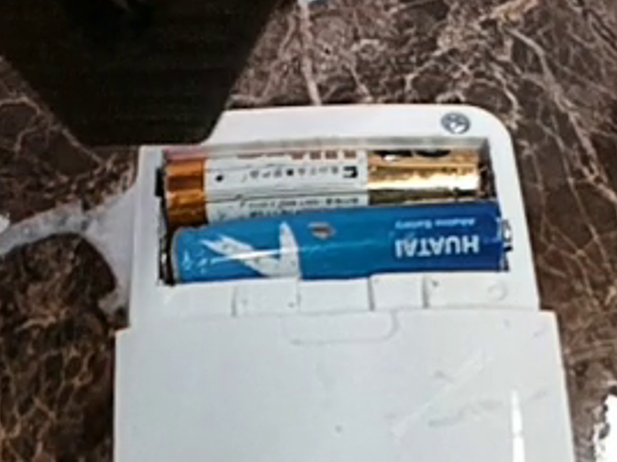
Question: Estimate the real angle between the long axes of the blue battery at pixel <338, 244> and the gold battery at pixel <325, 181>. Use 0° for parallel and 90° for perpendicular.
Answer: 2 deg.

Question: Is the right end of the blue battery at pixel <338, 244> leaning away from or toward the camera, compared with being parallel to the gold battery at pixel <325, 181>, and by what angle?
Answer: 2 deg toward the camera.

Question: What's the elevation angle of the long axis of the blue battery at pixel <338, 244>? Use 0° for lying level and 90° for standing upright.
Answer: 2 deg.

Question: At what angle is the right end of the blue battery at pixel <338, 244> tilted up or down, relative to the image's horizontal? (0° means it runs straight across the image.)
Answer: 5 deg up.

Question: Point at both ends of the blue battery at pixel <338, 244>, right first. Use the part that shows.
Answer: <506, 235> and <171, 261>

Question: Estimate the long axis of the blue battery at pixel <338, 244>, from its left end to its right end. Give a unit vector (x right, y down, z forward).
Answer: (1.00, -0.09, -0.01)

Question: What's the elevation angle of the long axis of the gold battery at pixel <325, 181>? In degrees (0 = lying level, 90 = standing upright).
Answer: 0 deg.

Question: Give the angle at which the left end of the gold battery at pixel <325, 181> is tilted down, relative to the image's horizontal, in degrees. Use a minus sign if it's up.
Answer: 4

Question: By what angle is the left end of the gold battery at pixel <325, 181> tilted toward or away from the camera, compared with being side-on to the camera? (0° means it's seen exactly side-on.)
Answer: 3 deg toward the camera.

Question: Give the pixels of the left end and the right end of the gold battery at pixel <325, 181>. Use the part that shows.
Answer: <164, 196> and <486, 175>

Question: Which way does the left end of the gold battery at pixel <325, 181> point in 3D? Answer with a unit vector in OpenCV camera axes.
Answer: (-1.00, 0.07, -0.03)

